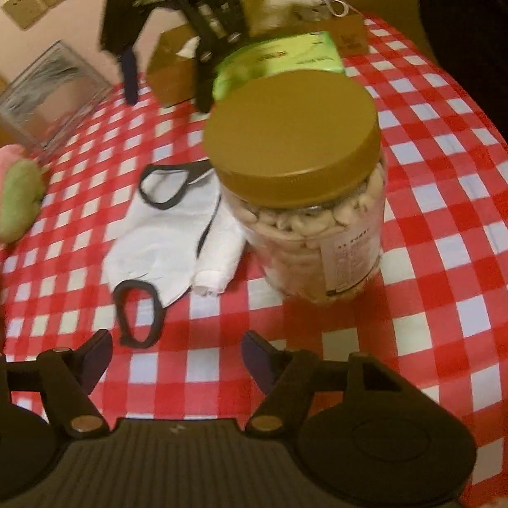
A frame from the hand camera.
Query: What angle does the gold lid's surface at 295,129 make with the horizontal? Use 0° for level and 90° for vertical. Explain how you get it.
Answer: Normal (right, down, forward): x=-0.27, y=-0.46, z=-0.84
Up: x=-0.25, y=-0.48, z=-0.84
Result: 2°.
